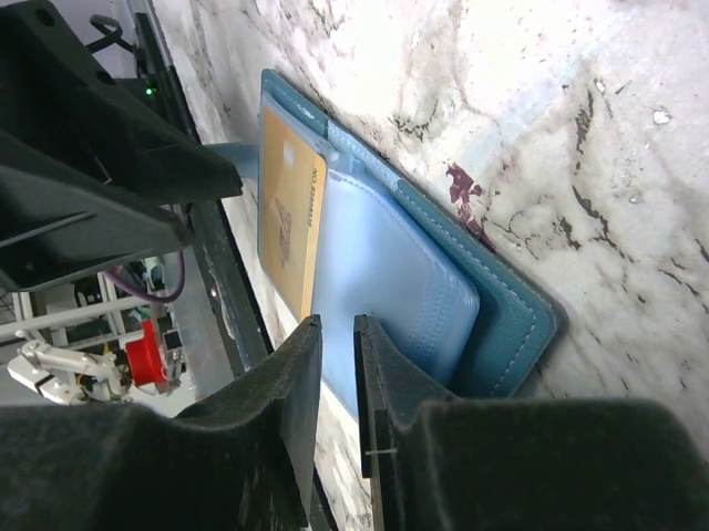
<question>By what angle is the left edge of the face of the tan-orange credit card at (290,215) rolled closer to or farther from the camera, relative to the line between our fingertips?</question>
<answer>58° farther</answer>
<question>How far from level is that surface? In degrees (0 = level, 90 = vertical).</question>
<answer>0°</answer>
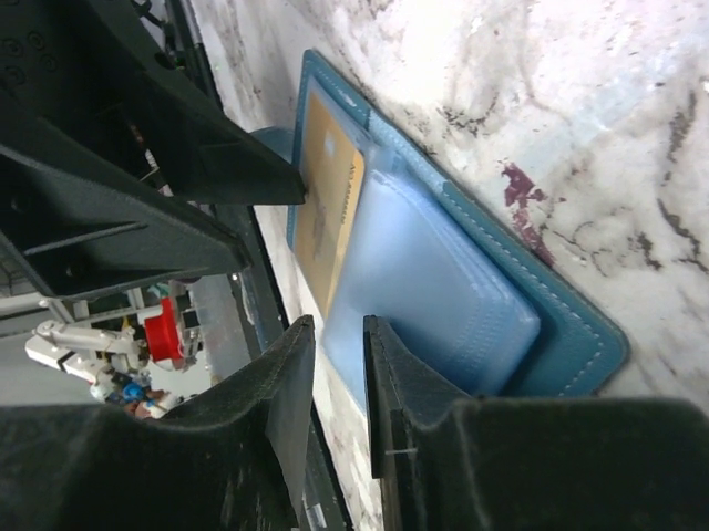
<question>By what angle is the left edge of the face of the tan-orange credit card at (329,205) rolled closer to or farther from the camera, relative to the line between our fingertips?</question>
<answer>65° farther</answer>
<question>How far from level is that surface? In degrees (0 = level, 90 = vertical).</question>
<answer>5°</answer>
